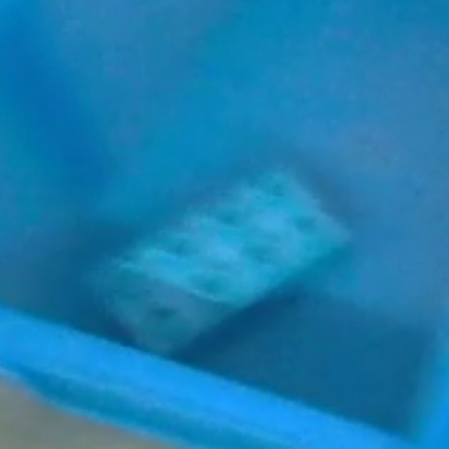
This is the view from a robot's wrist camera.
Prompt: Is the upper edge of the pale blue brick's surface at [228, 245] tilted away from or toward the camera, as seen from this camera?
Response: Away

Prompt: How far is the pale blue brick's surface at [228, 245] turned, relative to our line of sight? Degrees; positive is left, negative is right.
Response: 7

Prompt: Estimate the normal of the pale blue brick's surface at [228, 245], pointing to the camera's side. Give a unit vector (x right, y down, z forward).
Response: x=-0.12, y=-0.31, z=-0.94

